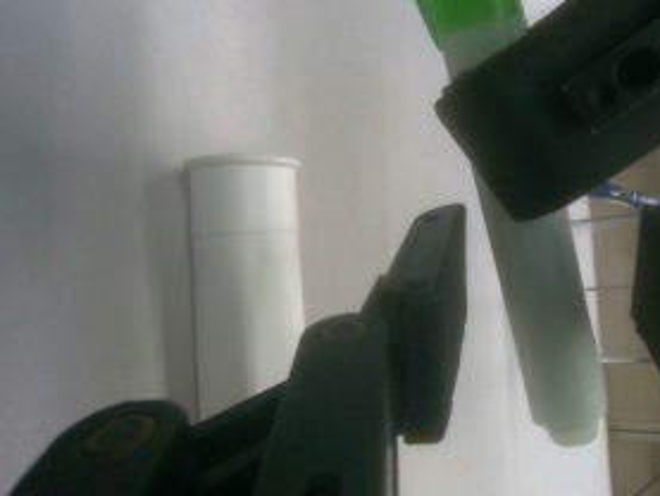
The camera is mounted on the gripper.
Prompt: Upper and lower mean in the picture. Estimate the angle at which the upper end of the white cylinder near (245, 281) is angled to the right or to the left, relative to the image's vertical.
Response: 4° left

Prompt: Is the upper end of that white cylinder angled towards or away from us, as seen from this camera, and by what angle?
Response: 6° towards

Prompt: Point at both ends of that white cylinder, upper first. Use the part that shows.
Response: (236, 157) and (254, 409)

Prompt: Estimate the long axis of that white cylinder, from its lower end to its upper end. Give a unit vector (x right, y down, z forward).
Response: [-0.08, -1.00, -0.06]

